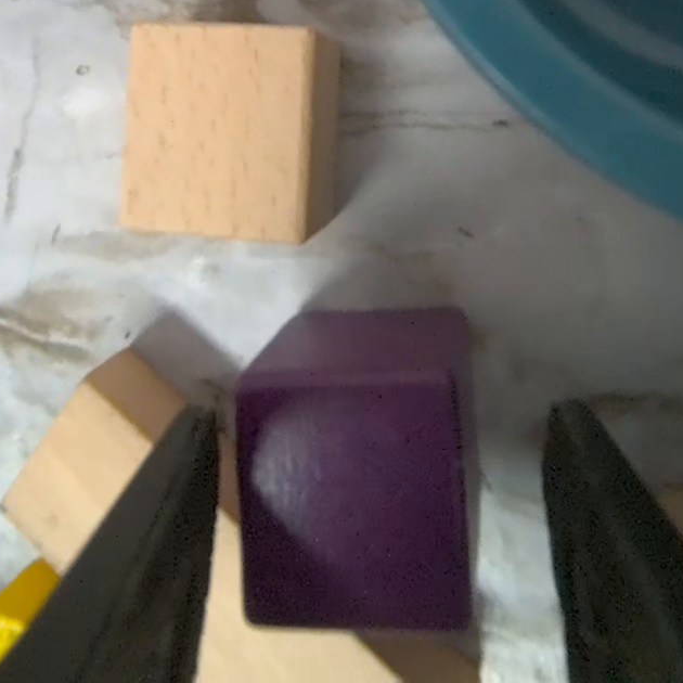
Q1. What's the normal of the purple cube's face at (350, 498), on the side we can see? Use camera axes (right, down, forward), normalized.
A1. [-0.18, 0.26, -0.95]

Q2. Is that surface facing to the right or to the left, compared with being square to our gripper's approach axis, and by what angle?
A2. 8° to the left.

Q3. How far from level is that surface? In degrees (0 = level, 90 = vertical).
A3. 3°.

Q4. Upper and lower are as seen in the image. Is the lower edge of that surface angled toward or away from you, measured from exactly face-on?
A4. Away from me.

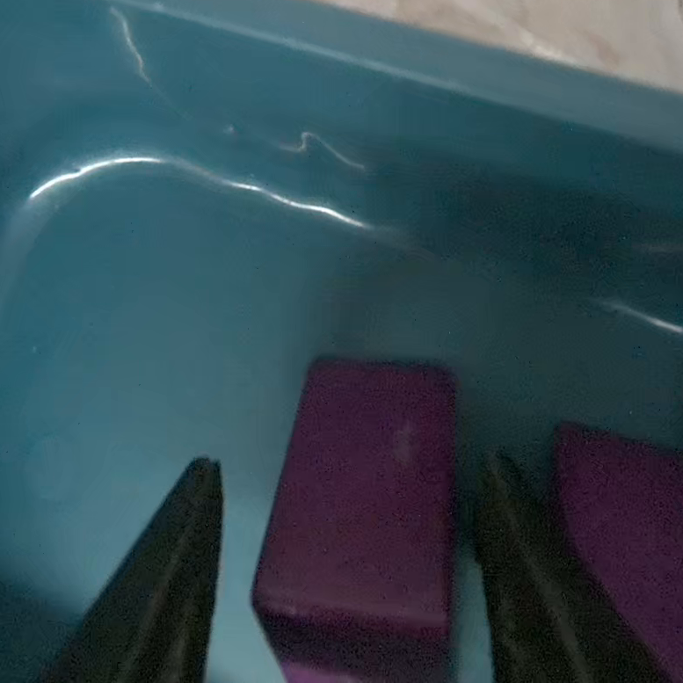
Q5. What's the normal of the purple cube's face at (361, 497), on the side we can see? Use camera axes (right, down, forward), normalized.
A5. [-0.07, -0.55, -0.83]

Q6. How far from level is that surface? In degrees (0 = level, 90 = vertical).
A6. 39°.

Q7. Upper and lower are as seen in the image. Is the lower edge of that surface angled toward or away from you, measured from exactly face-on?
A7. Toward me.

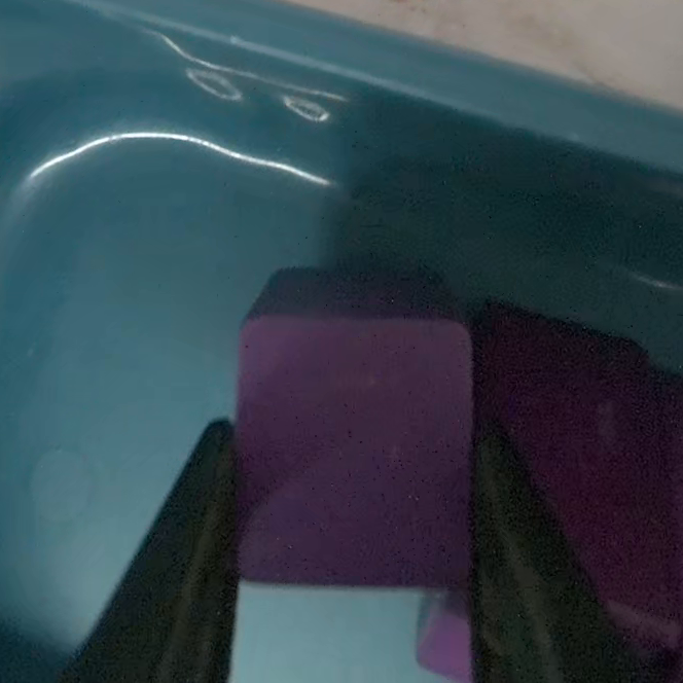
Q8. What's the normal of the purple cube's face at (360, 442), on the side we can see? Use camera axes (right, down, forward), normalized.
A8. [-0.03, 0.13, -0.99]

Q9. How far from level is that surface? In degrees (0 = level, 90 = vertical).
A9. 7°.

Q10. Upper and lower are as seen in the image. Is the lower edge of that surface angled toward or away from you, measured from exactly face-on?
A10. Away from me.

